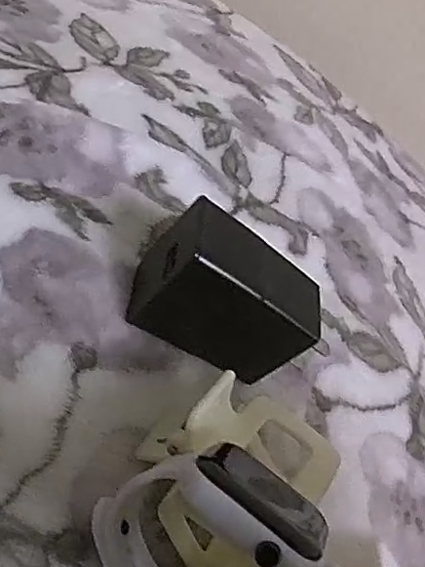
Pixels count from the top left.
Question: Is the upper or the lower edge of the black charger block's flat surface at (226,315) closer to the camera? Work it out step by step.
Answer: Normal (right, down, forward): [-0.04, 0.70, -0.71]
Result: Upper.

